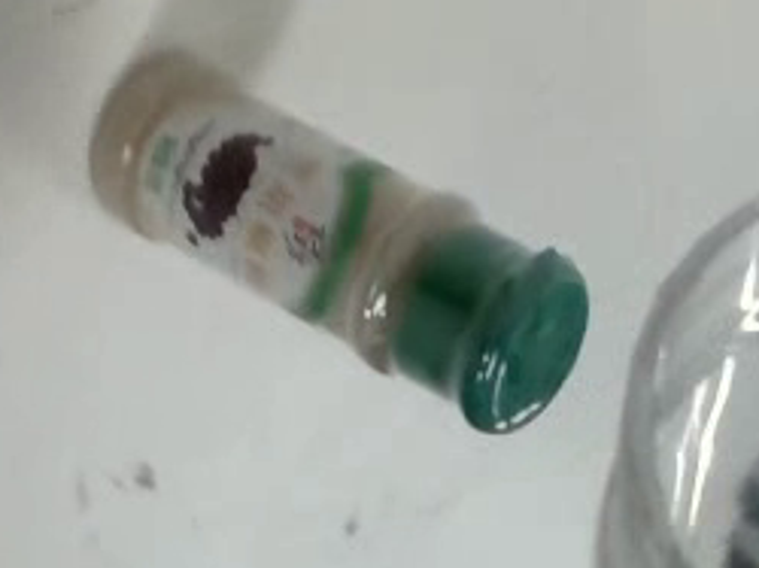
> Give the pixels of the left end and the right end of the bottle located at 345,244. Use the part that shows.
107,102 and 566,376
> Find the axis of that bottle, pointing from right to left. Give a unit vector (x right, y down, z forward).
[-0.74, -0.43, 0.52]
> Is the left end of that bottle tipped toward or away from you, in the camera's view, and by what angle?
Away by 33 degrees
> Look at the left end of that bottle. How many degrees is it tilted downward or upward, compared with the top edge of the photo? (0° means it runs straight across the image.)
Up by 31 degrees
